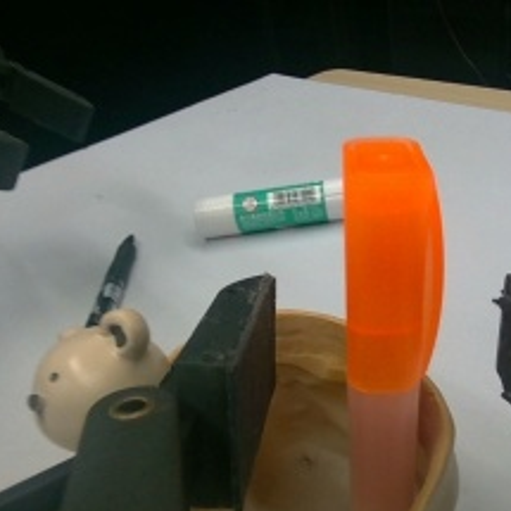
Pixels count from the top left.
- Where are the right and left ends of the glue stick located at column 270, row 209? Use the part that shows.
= column 343, row 199 and column 194, row 220
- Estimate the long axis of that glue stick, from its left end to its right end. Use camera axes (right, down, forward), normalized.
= (0.96, -0.14, -0.23)
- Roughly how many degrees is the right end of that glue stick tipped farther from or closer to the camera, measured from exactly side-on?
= closer by 11°
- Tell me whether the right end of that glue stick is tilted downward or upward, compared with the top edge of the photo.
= up
